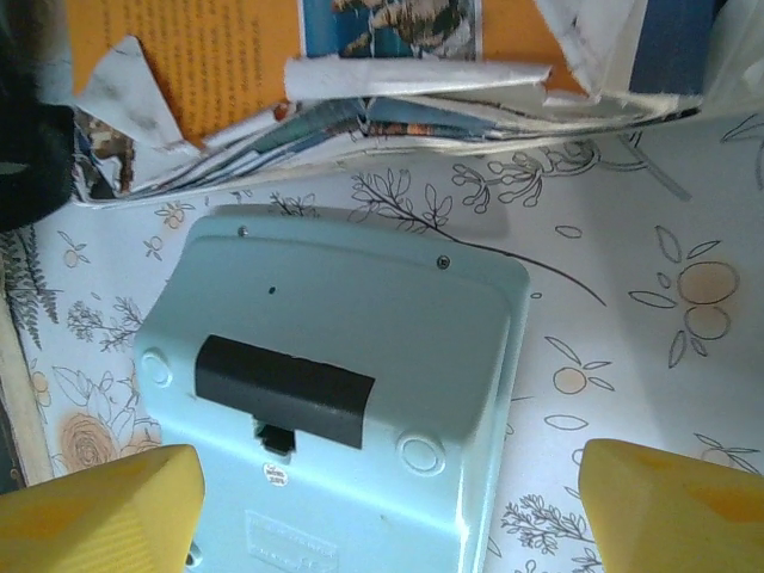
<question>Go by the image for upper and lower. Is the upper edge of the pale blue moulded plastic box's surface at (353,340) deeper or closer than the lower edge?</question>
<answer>deeper</answer>
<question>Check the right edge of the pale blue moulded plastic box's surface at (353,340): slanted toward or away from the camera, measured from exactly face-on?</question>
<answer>toward</answer>
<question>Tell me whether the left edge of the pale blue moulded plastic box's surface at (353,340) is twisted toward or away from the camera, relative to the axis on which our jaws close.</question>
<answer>away</answer>
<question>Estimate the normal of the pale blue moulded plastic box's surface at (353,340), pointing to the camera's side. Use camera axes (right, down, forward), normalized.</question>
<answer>x=-0.24, y=-0.46, z=-0.85</answer>
